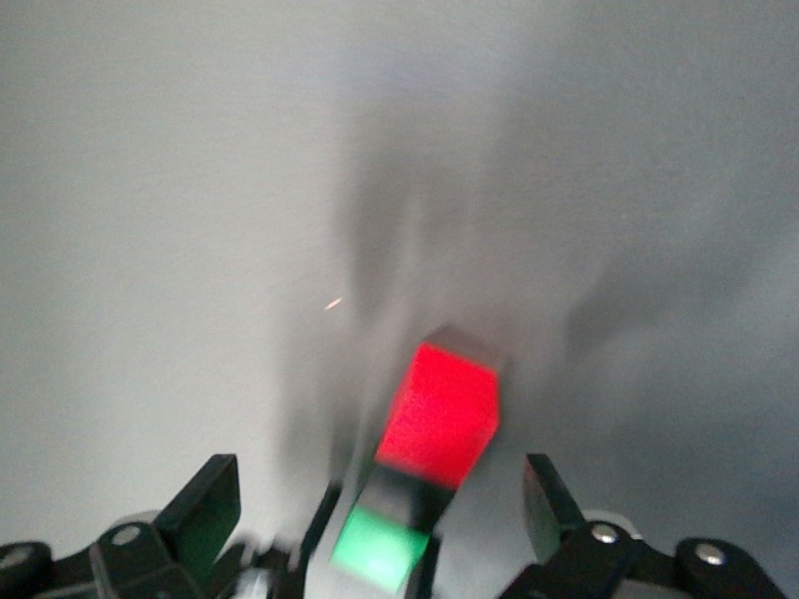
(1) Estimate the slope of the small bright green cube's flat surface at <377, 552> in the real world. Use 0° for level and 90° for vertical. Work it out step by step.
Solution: Normal (right, down, forward): [-0.19, 0.28, -0.94]
Up: [-0.18, 0.38, -0.91]
Result: 6 deg
